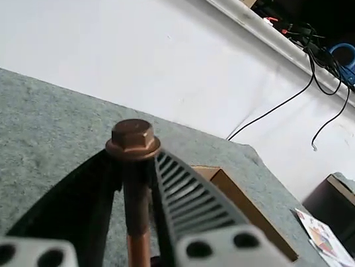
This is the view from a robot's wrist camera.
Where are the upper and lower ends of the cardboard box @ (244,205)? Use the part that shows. (201,158) and (296,259)
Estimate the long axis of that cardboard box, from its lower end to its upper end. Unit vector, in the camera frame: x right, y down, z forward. (-0.58, -0.62, 0.53)
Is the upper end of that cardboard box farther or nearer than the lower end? Farther.
